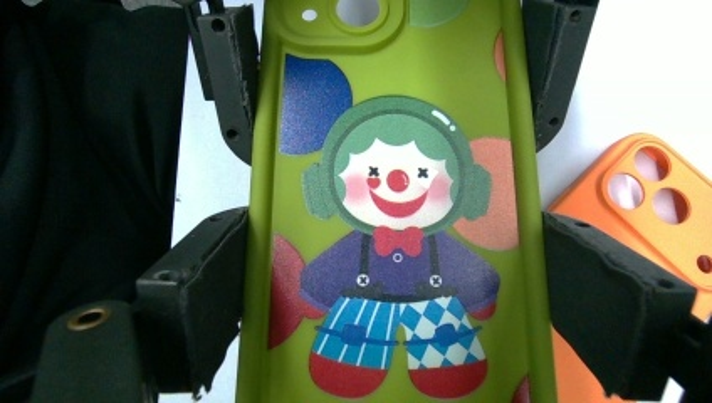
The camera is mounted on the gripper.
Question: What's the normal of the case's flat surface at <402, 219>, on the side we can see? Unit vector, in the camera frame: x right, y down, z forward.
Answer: (0.00, -0.22, -0.98)

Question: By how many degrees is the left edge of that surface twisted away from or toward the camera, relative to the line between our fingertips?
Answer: 0 degrees

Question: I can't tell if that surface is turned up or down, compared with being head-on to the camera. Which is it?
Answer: Up

